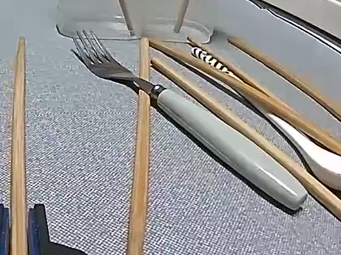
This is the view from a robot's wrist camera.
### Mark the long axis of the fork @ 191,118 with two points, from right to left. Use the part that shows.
304,201 and 71,42

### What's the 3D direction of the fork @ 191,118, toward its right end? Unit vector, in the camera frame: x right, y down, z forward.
x=0.63, y=0.45, z=-0.63

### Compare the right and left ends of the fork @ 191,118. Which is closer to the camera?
Right

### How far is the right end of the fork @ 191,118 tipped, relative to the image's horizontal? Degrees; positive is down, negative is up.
34

